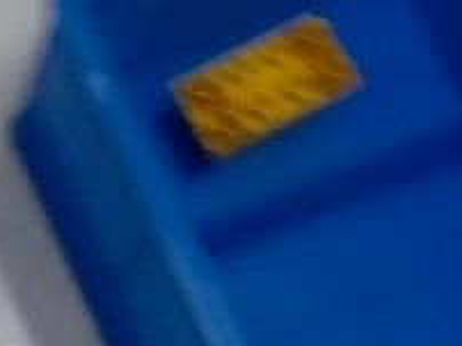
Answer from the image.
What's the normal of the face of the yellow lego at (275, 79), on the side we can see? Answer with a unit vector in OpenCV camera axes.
[0.38, -0.41, -0.82]

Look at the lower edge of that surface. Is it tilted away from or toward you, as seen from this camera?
Toward

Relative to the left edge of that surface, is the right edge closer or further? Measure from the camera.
Further

